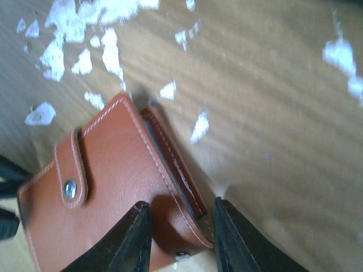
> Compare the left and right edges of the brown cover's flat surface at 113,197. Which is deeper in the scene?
left
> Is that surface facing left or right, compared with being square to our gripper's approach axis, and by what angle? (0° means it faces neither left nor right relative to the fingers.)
left by 29°
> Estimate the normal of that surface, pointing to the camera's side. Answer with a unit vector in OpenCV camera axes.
[-0.44, -0.08, -0.89]
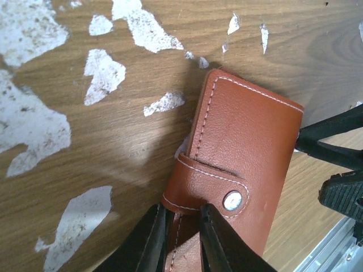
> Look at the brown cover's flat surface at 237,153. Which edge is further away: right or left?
right
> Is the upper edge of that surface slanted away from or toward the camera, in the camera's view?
toward
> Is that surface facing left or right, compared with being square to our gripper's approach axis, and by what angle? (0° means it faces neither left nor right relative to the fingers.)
right by 30°
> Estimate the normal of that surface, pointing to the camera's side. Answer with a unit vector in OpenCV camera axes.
[0.49, 0.15, -0.86]
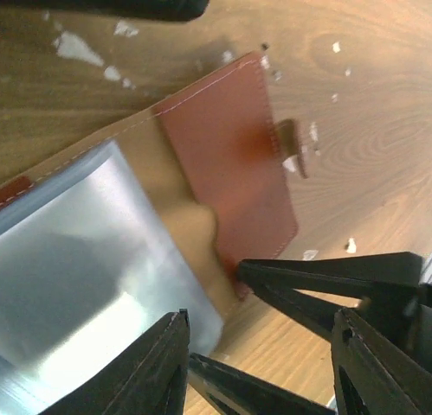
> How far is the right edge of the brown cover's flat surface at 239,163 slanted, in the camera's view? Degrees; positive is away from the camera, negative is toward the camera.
48
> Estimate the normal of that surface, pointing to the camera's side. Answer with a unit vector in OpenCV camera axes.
[0.70, 0.11, -0.71]
